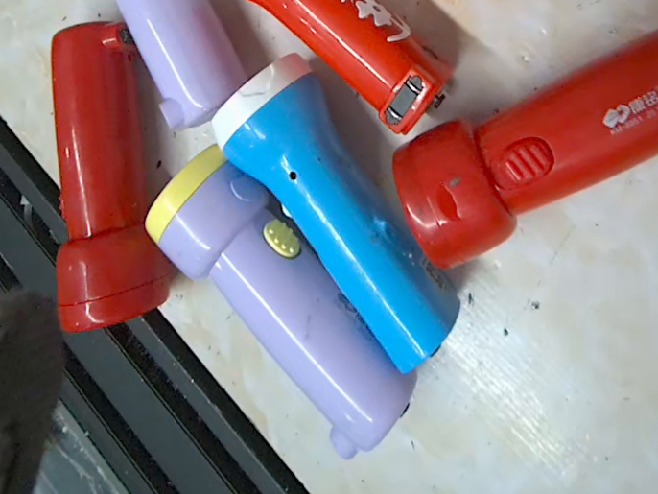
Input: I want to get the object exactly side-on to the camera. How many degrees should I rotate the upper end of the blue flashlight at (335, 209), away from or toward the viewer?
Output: turn it 4° away from the viewer
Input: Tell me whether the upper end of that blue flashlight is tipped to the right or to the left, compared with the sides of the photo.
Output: to the left
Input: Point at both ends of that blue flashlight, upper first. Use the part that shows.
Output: (244, 83) and (436, 349)
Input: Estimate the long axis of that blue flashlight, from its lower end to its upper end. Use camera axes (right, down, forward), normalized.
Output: x=-0.64, y=-0.77, z=-0.09
